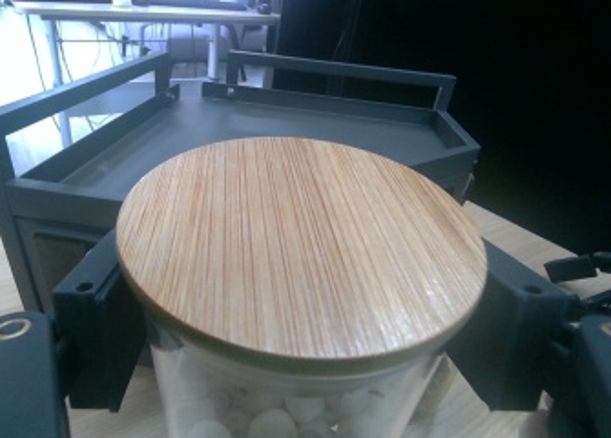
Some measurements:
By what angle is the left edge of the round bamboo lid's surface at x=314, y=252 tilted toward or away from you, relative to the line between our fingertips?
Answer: 3 degrees toward
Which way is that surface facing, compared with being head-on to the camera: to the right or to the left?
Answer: Right
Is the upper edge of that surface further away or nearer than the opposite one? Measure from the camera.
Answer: Further away
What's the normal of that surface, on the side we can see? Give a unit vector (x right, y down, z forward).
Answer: [0.12, -0.80, -0.58]
